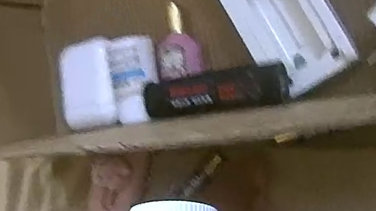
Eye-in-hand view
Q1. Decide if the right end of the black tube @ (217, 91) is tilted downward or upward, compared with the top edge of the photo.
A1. Up

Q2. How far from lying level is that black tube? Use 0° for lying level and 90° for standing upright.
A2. 5°

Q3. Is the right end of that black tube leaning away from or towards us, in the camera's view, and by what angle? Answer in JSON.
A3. {"direction": "towards", "degrees": 33}

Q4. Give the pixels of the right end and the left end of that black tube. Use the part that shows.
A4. (291, 80) and (143, 103)

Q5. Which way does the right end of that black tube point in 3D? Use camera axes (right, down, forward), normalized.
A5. (0.81, -0.12, -0.58)

